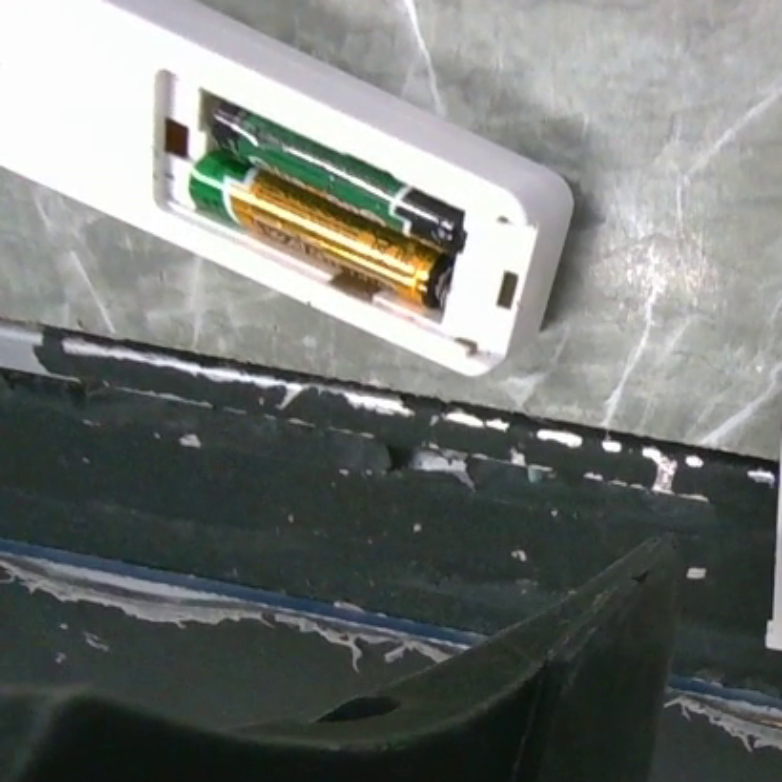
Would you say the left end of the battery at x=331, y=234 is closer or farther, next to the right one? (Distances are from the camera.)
Farther
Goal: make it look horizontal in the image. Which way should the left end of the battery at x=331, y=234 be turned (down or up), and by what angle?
Turn it down by 25°
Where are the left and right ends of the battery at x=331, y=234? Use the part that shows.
x=192, y=171 and x=450, y=289
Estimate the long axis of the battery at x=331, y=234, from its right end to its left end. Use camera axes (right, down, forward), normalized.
x=-0.84, y=-0.40, z=0.36
